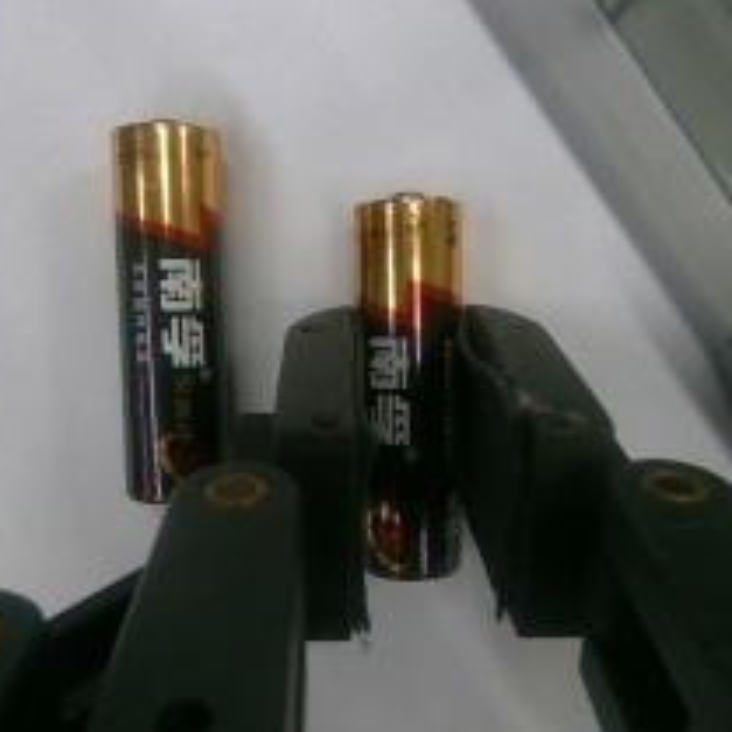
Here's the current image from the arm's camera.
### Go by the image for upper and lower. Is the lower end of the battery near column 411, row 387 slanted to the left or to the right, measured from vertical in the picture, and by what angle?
1 degree right.

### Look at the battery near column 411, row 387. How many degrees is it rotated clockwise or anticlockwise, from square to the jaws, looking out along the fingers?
1 degree anticlockwise.

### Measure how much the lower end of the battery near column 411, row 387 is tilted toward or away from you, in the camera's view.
7 degrees away.

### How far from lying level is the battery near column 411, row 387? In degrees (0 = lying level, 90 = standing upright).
0 degrees.

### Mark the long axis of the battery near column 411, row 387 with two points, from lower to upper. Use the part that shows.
column 413, row 579 and column 409, row 194

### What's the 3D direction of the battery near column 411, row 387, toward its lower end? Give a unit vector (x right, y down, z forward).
[0.02, 1.00, 0.08]

